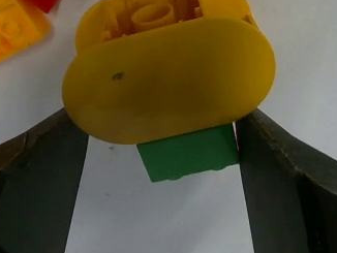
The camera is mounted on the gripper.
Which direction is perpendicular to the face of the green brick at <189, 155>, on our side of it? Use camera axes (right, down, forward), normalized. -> x=0.08, y=0.62, z=-0.78
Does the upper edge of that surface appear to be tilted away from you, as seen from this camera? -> No
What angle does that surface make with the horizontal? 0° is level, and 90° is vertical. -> 4 deg
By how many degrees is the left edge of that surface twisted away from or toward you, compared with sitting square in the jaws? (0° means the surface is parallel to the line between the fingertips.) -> 6 deg toward
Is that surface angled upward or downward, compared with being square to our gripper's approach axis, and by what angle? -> 21 deg up
